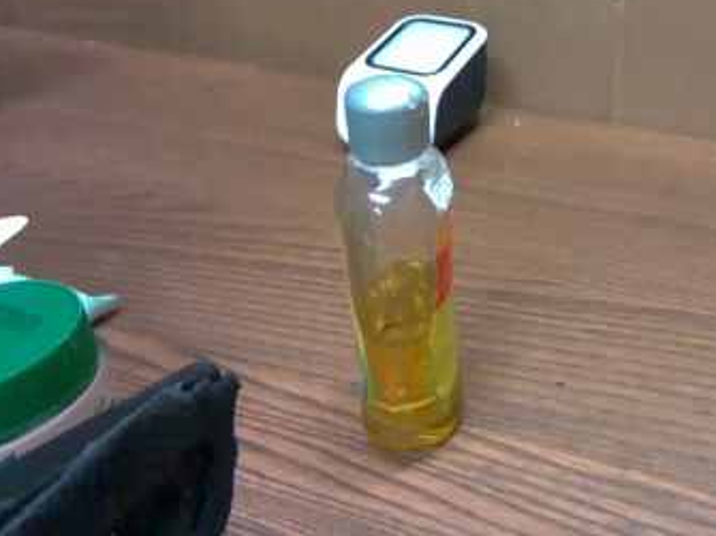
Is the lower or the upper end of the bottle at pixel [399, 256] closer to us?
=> upper
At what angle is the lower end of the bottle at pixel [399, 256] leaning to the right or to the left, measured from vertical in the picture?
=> 5° right
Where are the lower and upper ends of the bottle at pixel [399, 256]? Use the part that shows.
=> [418, 447] and [383, 75]
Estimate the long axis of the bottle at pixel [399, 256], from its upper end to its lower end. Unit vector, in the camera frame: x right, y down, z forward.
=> [0.12, 0.87, 0.49]
